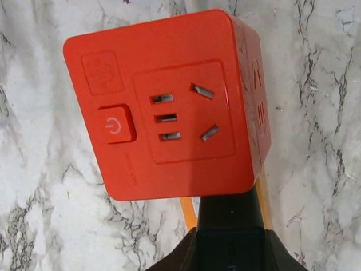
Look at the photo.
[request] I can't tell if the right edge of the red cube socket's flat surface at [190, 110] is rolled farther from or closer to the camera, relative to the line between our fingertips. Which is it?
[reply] Closer.
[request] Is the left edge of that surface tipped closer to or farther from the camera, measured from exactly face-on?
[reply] Farther.
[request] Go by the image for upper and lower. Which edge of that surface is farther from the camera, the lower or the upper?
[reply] Lower.
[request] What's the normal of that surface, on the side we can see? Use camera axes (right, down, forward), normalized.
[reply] (-0.34, 0.22, -0.92)
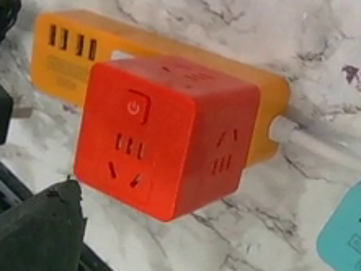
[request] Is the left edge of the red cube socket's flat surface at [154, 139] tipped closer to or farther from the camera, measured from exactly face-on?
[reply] Farther.
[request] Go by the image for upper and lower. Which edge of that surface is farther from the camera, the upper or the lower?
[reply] Lower.
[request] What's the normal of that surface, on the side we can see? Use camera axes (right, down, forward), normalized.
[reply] (-0.58, 0.16, -0.80)
